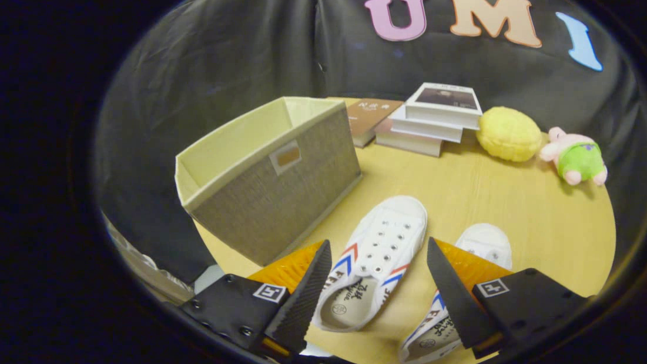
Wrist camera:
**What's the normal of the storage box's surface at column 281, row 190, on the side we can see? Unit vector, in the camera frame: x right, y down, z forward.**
(0.71, 0.35, -0.61)

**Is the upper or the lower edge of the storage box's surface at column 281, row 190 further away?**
the lower edge

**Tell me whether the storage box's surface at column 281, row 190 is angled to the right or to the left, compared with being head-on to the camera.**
to the right

